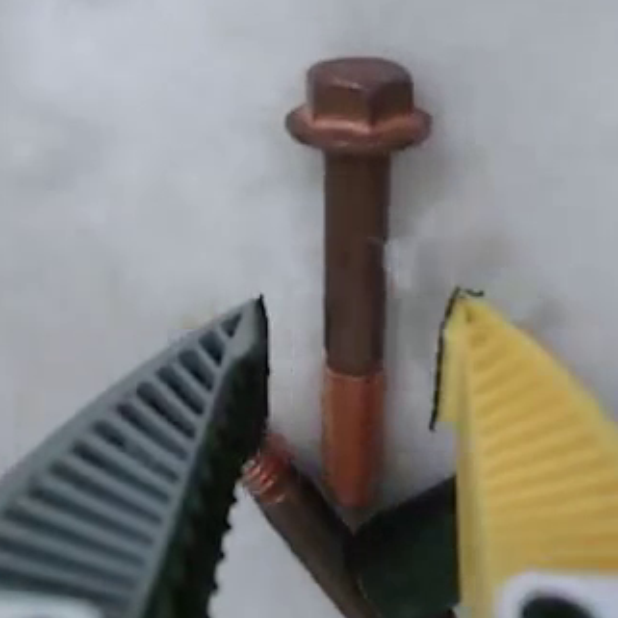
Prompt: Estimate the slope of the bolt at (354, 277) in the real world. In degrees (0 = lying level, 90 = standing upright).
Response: 3°

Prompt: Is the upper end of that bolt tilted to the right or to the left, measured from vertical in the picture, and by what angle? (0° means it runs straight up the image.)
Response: 1° to the right

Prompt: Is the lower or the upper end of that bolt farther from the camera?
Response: The lower end

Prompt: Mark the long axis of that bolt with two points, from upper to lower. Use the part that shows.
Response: (360, 58) and (349, 512)

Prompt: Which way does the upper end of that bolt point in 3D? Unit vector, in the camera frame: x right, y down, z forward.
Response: x=0.00, y=-0.89, z=-0.46

